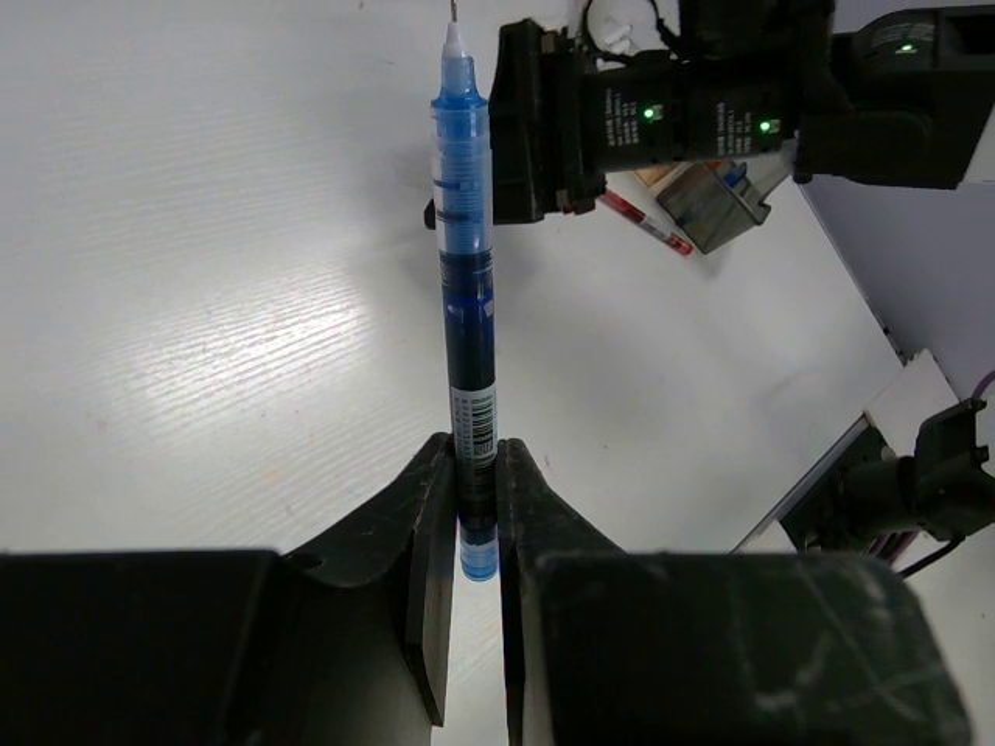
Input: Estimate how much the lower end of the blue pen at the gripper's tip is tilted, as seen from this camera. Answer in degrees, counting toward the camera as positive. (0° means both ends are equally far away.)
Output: -28
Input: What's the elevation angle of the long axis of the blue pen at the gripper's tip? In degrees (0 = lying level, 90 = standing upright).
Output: 41°
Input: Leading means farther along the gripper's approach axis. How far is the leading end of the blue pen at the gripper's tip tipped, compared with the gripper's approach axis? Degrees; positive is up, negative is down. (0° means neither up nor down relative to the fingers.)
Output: 69
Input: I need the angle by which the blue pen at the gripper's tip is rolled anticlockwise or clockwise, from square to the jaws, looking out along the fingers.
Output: 1° anticlockwise
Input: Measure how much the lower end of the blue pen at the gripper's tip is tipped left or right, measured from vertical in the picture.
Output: 3° right
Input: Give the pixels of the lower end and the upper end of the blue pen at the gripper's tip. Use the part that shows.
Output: [483, 580] and [452, 3]
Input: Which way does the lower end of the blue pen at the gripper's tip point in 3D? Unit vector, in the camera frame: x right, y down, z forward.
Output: [0.03, 0.87, 0.48]
